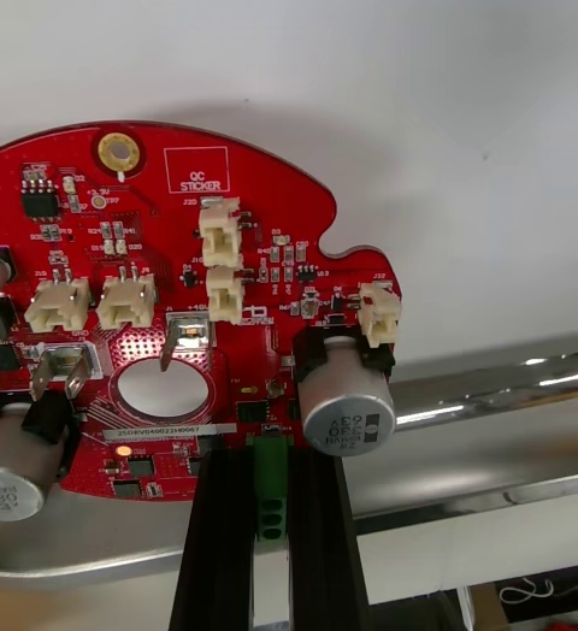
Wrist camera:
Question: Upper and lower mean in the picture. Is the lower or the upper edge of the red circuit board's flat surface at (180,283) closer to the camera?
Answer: Upper.

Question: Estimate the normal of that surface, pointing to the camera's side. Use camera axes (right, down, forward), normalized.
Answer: [0.11, 0.57, -0.81]

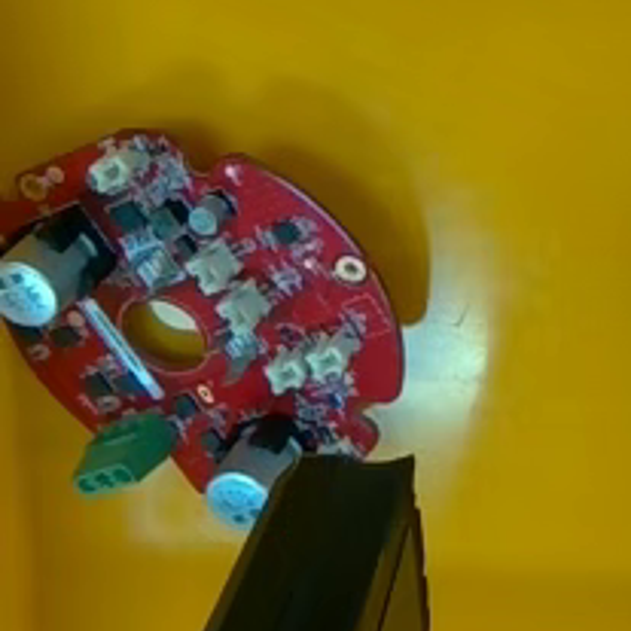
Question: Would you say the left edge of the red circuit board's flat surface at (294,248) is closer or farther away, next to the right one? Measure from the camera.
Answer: Farther away.

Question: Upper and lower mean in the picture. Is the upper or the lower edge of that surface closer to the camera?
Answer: Upper.

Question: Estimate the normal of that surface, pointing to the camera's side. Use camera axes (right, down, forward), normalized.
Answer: [-0.38, 0.61, -0.70]

